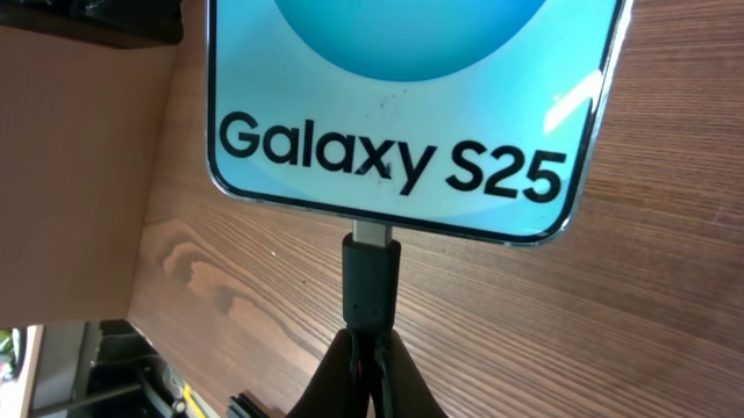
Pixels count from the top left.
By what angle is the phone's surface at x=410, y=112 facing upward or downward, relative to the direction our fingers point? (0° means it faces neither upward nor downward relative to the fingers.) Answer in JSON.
{"direction": "up", "degrees": 11}

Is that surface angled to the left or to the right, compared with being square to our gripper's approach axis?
Left

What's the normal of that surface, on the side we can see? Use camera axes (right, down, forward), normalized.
(-0.19, 0.23, -0.95)

